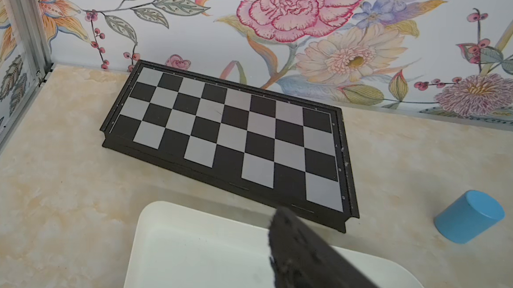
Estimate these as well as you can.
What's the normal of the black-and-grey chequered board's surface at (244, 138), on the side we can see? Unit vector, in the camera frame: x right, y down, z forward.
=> x=0.24, y=-0.59, z=-0.77
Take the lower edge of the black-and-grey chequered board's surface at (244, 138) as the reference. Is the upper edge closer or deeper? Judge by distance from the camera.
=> deeper
